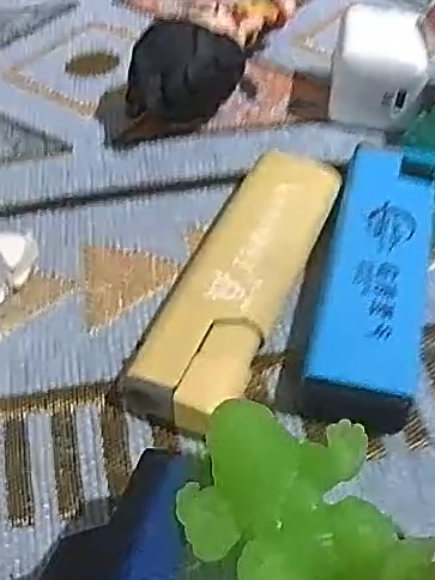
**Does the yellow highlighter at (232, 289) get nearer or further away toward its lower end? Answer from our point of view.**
nearer

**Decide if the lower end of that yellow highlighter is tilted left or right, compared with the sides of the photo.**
left

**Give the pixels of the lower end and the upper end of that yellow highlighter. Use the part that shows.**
(159, 425) and (308, 153)

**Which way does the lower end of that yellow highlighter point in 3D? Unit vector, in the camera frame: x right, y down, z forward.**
[-0.40, 0.71, -0.59]

